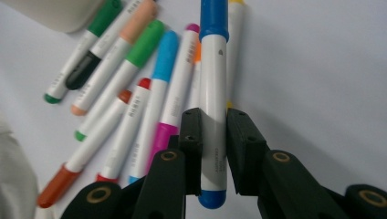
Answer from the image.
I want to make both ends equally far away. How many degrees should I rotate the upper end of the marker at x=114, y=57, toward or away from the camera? turn it 4 degrees away from the camera
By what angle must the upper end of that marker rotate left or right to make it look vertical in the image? turn it 34 degrees left
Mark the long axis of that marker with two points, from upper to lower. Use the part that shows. x=153, y=0 and x=74, y=114
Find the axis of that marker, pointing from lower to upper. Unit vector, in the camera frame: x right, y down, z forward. x=0.58, y=-0.81, z=-0.05
